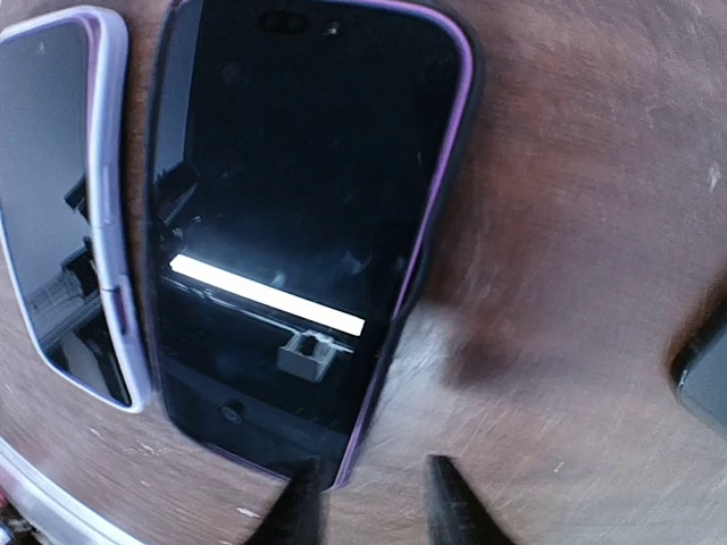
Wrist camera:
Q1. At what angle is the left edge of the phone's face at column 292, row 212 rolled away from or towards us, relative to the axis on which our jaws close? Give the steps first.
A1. Normal (right, down, forward): [-0.22, 0.39, -0.89]
Line between the fingertips: [1.00, -0.02, -0.03]
Result: 12 degrees away from us.

